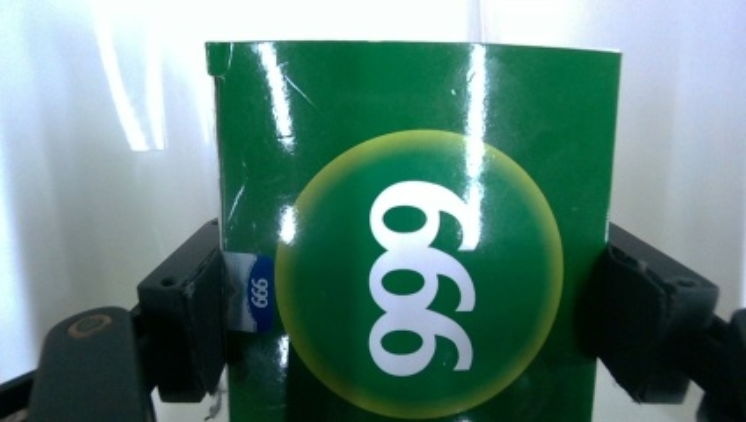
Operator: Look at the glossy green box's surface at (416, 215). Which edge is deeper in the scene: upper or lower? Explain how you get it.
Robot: Normal (right, down, forward): x=0.04, y=0.13, z=-0.99
Result: the lower edge
